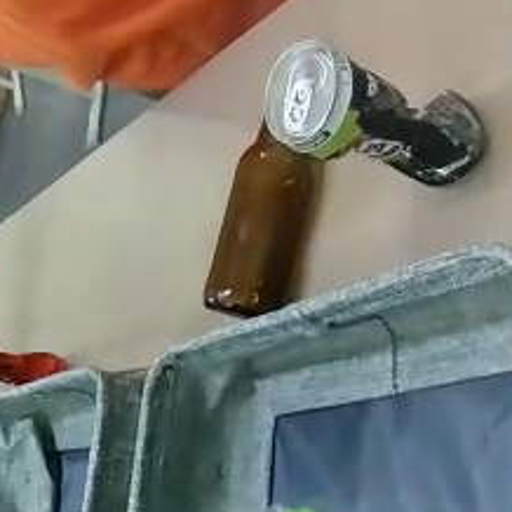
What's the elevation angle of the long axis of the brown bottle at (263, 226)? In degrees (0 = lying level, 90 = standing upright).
1°
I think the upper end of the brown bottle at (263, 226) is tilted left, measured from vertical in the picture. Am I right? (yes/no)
no
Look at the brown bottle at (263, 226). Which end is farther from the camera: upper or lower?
the upper end
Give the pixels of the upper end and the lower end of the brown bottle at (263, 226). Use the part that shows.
(285, 136) and (239, 316)
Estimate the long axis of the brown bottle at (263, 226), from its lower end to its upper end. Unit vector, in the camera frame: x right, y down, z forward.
[0.26, -0.96, 0.14]
